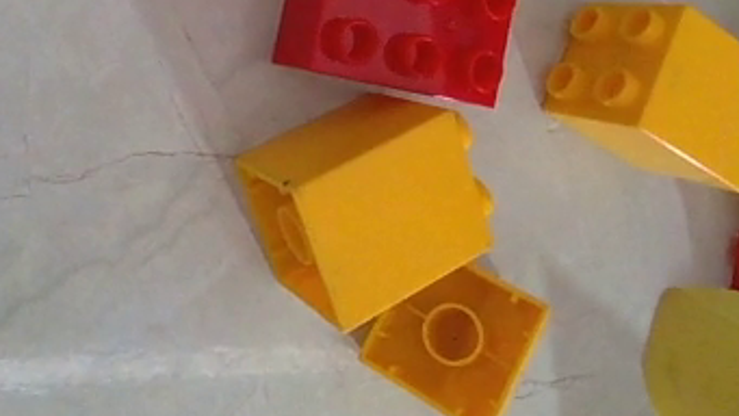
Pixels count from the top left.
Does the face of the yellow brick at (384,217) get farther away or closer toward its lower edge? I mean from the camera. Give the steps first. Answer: Normal (right, down, forward): x=0.48, y=0.21, z=-0.85
Result: Farther away.
